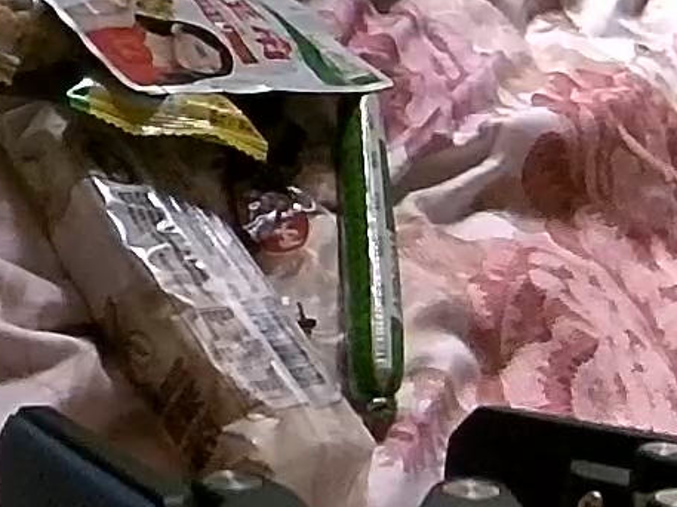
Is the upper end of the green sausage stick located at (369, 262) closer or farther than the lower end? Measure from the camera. farther
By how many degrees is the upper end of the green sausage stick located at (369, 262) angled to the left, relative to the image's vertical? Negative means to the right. 4
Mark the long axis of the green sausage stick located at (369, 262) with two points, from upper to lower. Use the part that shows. (353, 95) and (374, 429)
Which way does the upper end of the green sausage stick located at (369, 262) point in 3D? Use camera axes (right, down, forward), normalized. (-0.04, -0.73, 0.68)
